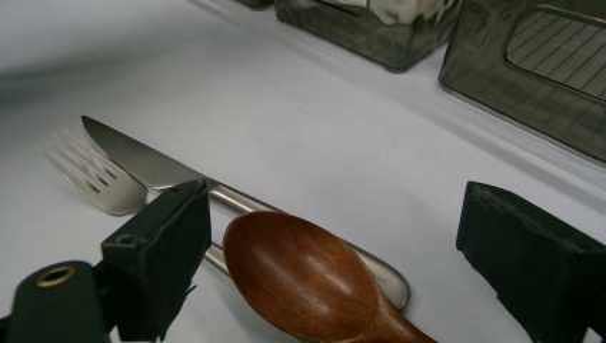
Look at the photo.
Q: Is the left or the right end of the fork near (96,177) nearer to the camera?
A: Right.
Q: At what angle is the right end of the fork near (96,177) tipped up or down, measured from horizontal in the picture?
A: 39 deg down.
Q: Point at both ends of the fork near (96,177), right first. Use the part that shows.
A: (138,211) and (48,138)
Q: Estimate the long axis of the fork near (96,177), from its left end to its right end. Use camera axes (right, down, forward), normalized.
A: x=0.80, y=0.38, z=-0.47
